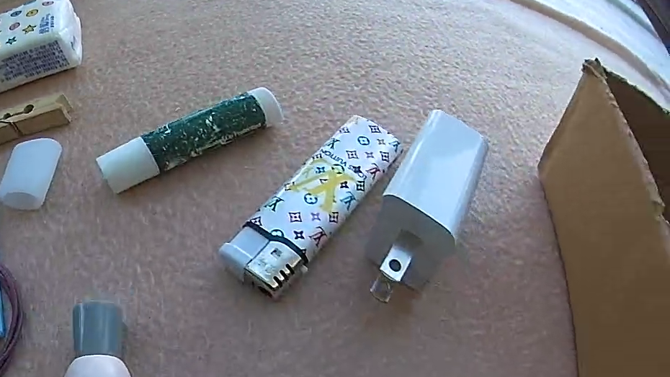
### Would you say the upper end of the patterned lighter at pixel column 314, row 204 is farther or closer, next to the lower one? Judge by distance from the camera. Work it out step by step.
Ends: upper column 383, row 125; lower column 242, row 283
Axis, lower to upper (right, down, forward): (0.56, -0.62, 0.56)
Result: Farther.

